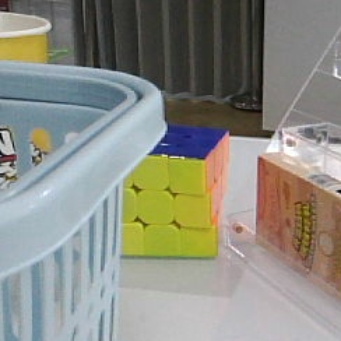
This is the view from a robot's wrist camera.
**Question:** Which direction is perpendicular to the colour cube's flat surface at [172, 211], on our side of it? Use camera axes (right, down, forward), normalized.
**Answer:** [-0.15, 0.38, -0.91]

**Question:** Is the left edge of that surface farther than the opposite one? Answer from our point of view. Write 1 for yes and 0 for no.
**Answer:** 1

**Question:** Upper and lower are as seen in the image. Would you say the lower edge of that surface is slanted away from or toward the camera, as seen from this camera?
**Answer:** away

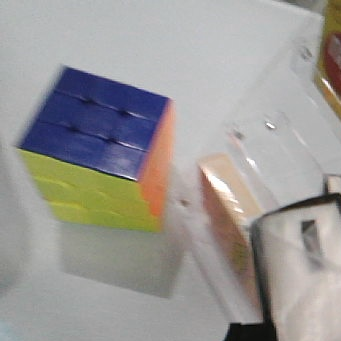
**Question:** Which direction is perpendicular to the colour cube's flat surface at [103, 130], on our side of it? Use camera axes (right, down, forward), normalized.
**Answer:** [-0.03, -0.56, -0.83]

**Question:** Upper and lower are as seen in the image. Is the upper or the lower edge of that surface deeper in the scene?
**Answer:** upper

